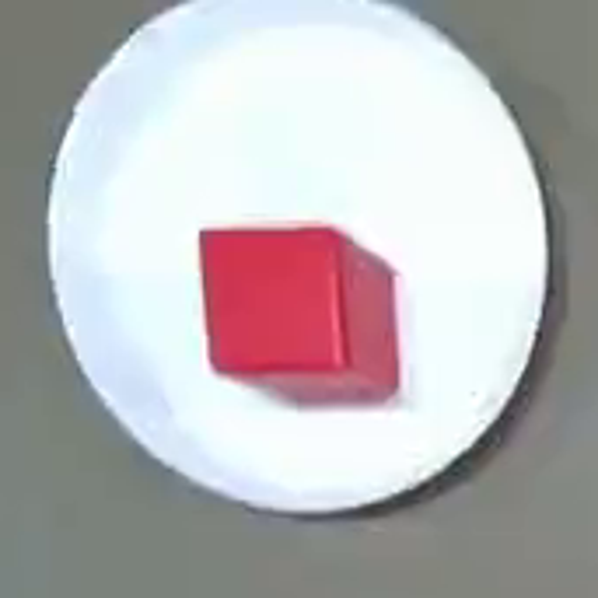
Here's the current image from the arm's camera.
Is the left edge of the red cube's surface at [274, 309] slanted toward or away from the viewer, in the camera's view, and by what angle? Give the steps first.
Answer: Normal (right, down, forward): [-0.38, -0.20, -0.90]
Result: Away by 24°.
